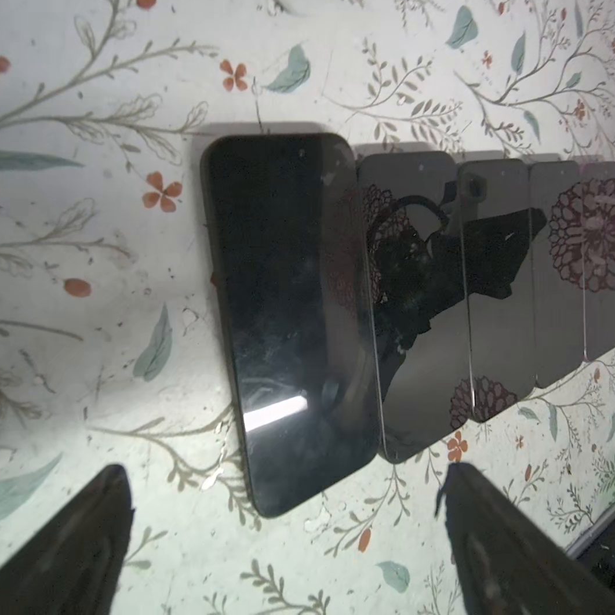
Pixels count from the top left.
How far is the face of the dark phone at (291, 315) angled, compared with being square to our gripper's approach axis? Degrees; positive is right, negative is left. 33
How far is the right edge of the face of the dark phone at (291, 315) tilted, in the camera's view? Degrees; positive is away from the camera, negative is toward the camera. 32
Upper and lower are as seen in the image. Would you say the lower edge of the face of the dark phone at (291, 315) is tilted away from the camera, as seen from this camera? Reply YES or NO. YES
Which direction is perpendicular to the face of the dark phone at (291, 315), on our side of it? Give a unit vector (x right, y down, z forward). [0.55, 0.12, -0.82]
